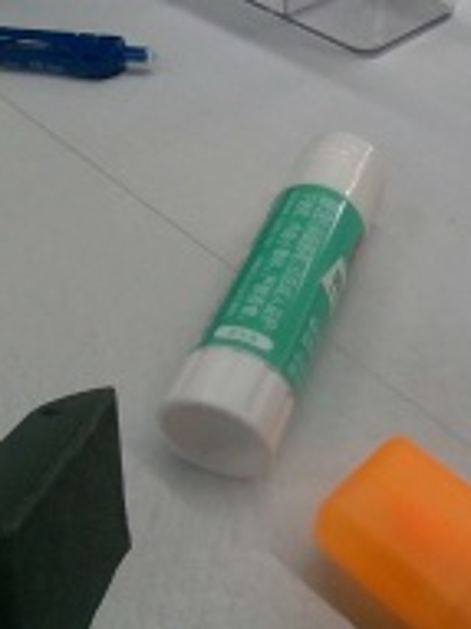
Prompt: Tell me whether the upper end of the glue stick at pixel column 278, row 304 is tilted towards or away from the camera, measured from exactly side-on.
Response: Away

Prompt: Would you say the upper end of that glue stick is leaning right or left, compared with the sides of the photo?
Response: Right

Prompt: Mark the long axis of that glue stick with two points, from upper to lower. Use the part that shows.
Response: column 356, row 136 and column 204, row 465

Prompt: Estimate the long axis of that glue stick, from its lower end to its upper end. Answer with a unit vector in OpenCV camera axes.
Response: (0.36, -0.70, 0.62)

